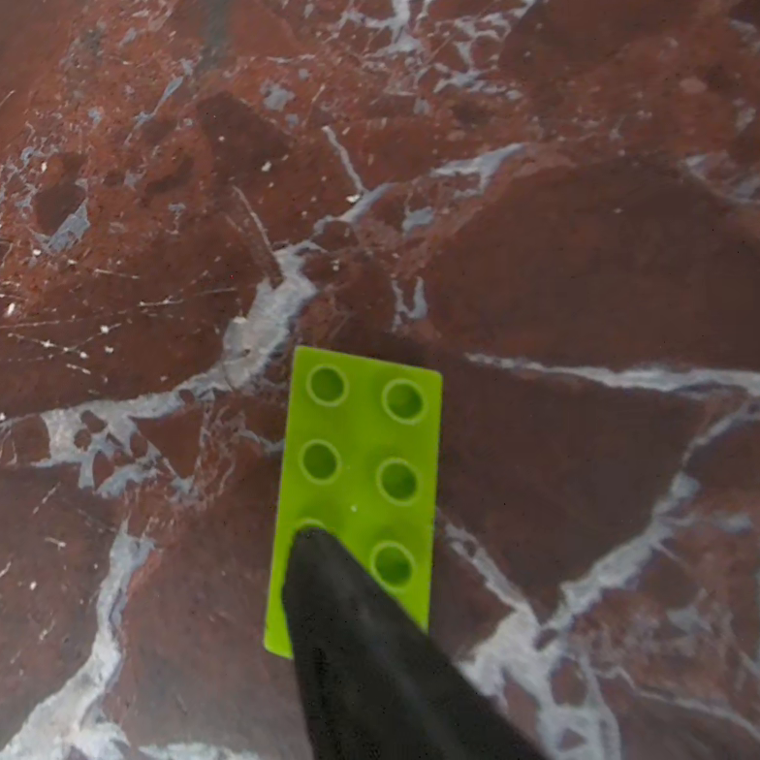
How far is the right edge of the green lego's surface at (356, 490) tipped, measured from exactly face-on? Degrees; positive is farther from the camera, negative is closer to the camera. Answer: 3
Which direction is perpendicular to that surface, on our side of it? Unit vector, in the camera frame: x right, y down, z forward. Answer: (0.08, -0.04, -1.00)
